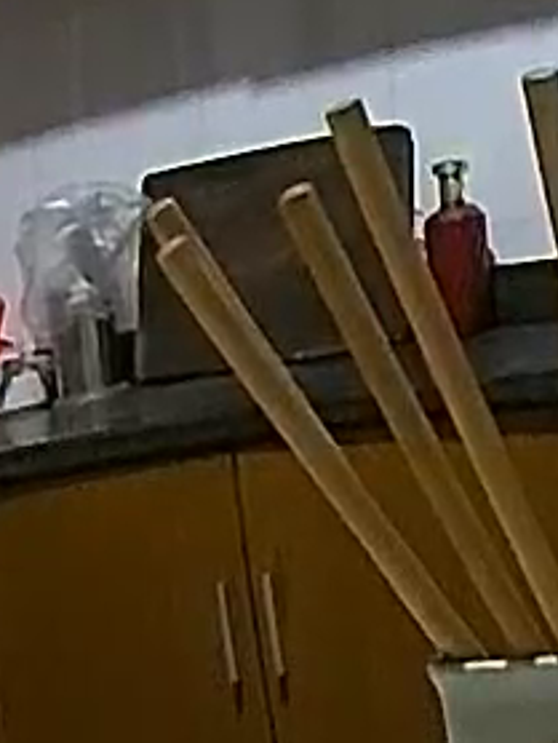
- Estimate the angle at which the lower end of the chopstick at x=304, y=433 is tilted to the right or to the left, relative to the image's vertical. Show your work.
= Ends: lower x=465, y=657; upper x=151, y=207
Result: 35° to the right
